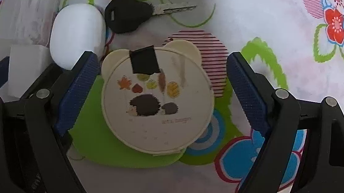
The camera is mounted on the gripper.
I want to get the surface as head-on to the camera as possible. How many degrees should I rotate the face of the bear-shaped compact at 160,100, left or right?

Turn it right by 3 deg.

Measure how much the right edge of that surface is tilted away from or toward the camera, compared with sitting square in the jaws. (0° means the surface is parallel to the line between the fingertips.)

Toward by 3 deg.

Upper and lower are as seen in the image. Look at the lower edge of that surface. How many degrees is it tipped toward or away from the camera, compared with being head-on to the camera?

Away by 1 deg.

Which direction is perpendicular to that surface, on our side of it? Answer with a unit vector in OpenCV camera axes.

x=0.00, y=0.00, z=-1.00

